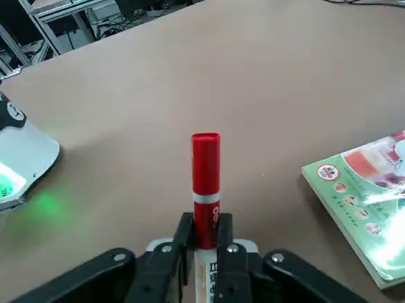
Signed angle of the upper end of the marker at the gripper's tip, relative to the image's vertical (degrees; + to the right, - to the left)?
-1

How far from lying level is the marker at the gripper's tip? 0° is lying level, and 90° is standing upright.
58 deg

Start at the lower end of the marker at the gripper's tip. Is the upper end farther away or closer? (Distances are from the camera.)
Closer

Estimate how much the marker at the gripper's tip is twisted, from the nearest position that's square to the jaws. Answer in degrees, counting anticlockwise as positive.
0

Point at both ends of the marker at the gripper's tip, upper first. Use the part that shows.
[204, 132] and [207, 302]

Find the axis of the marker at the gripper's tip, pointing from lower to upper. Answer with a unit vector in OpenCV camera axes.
x=-0.02, y=-0.96, z=-0.28

